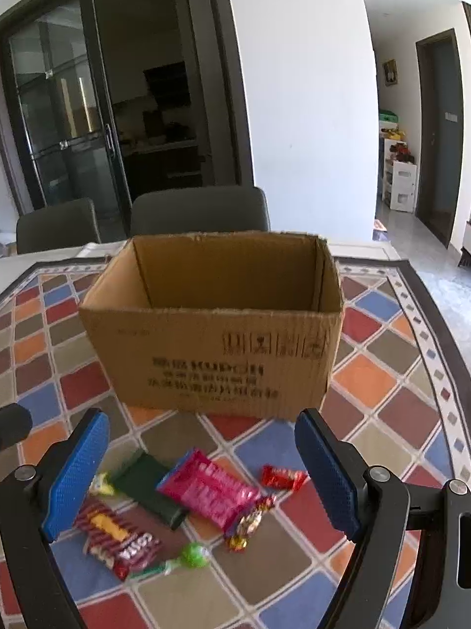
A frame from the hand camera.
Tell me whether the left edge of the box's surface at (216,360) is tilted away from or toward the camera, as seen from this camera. away from the camera
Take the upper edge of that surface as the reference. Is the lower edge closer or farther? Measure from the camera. farther
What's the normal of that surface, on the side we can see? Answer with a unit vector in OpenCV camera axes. x=-0.13, y=0.64, z=-0.76
